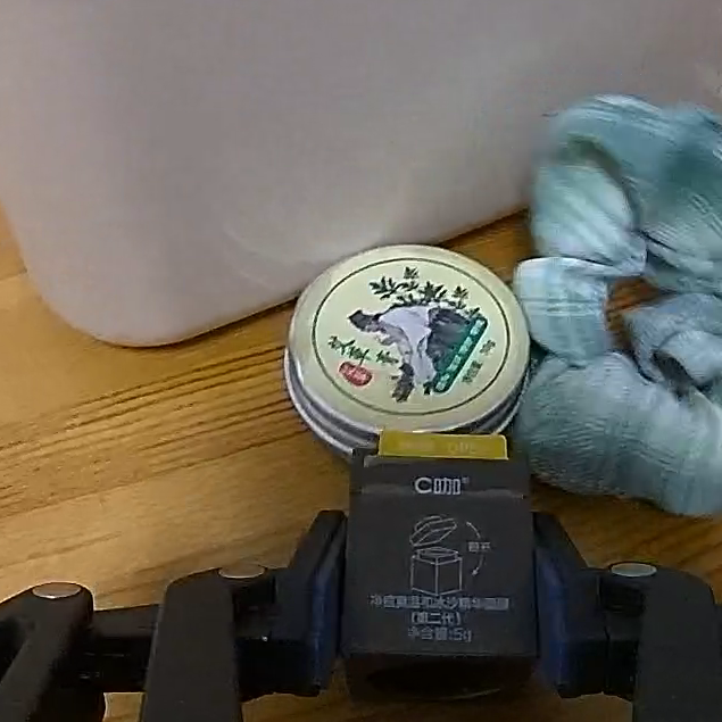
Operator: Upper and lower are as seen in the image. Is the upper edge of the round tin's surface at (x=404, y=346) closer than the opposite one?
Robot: No.
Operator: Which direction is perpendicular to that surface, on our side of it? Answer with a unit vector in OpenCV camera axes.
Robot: x=-0.01, y=-0.56, z=-0.83
